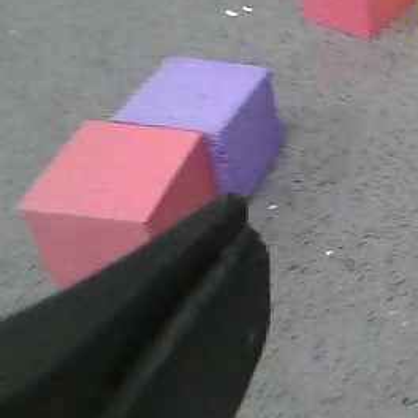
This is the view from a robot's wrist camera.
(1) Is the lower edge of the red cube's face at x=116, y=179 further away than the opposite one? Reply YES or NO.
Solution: NO
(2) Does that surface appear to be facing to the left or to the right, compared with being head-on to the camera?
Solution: left
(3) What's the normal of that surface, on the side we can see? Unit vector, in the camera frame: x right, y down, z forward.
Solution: (-0.21, -0.67, -0.71)
